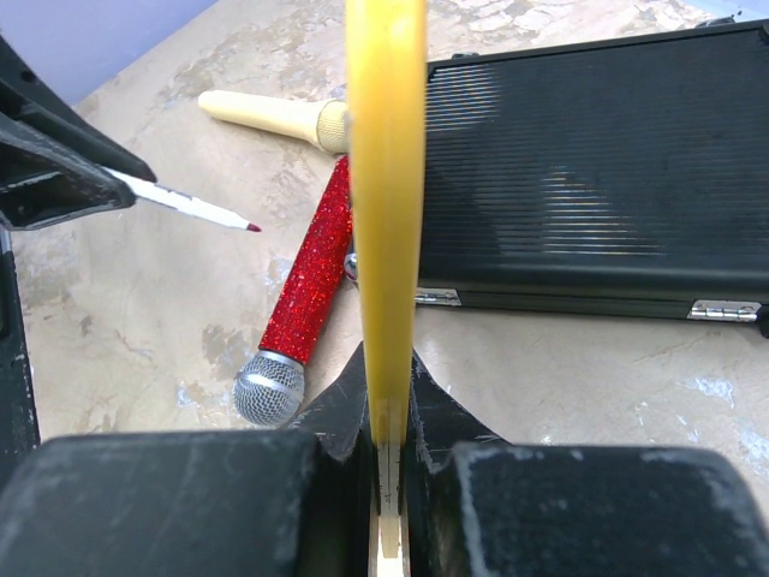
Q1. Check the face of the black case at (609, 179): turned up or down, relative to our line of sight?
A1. Up.

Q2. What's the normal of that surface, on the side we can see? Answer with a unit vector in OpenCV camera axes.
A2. x=-0.31, y=-0.45, z=-0.84

